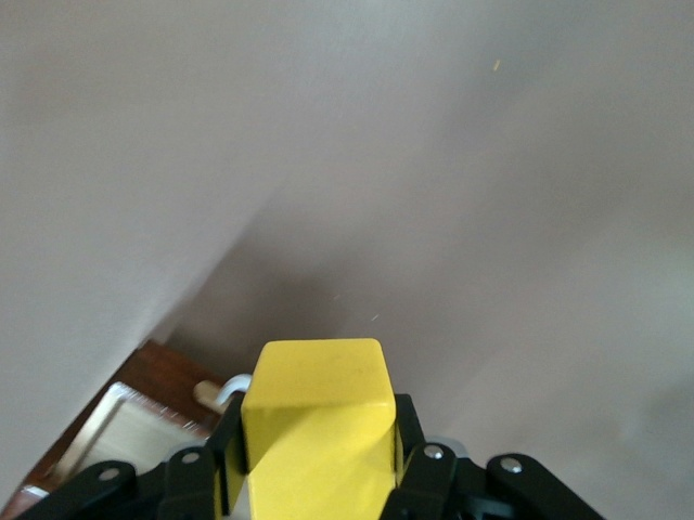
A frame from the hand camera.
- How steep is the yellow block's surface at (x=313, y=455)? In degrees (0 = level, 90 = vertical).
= 7°
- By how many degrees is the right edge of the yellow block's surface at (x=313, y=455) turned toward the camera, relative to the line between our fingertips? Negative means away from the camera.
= 1
